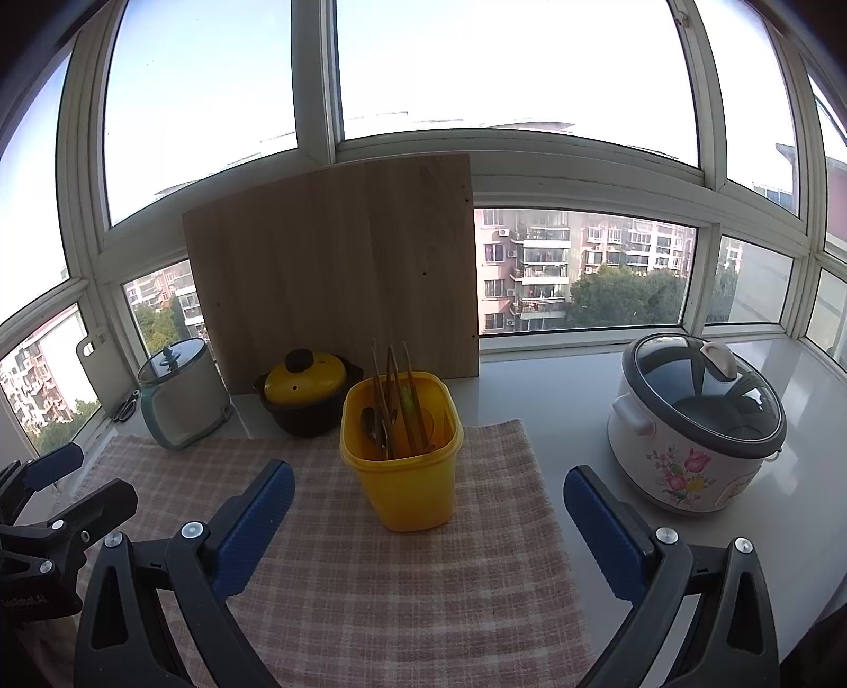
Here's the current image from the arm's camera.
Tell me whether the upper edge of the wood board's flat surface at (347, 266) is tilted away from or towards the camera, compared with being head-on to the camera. Towards
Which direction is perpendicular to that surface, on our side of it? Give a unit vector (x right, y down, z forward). x=0.02, y=0.40, z=-0.92
